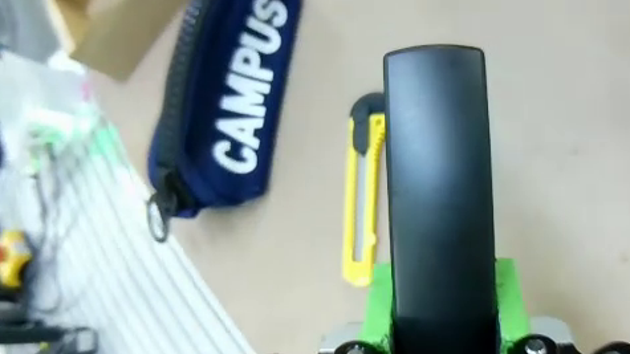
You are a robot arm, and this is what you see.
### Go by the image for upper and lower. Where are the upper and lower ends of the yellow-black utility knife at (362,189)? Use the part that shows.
(367,91) and (358,287)

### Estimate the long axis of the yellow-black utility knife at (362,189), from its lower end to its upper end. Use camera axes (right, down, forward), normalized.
(0.05, -1.00, 0.06)

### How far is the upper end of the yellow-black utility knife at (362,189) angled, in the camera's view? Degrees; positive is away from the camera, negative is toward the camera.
2

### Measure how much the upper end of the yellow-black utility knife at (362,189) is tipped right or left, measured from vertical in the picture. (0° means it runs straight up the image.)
3 degrees right

